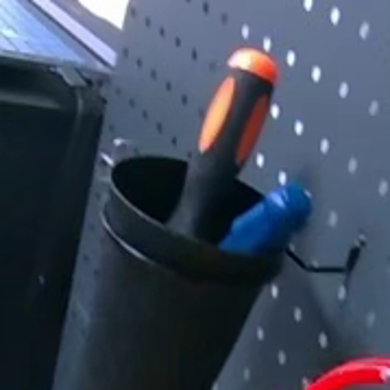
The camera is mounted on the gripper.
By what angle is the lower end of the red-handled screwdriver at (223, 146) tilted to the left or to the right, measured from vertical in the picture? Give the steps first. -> Ends: lower (192, 236); upper (257, 50)
Result: Left by 19°
